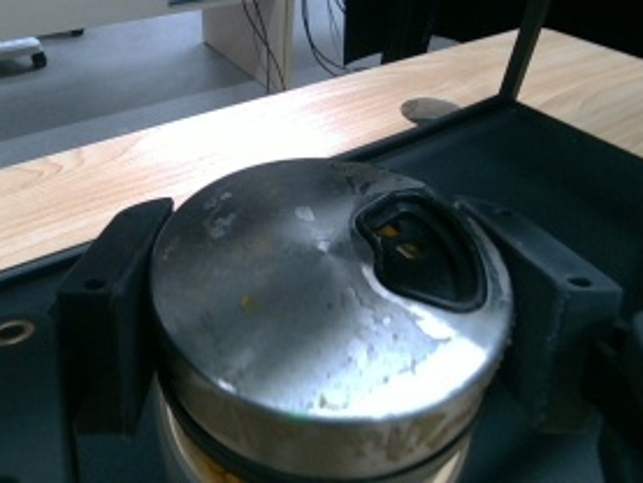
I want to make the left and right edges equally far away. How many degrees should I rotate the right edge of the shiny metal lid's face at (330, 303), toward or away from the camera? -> Turn it 7 degrees toward the camera
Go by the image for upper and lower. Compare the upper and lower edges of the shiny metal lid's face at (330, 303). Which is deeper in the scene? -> The upper edge
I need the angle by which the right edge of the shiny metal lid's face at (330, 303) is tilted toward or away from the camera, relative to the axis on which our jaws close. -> 1 degree toward the camera
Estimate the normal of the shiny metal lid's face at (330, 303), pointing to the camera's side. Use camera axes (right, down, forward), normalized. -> (0.07, -0.72, -0.69)
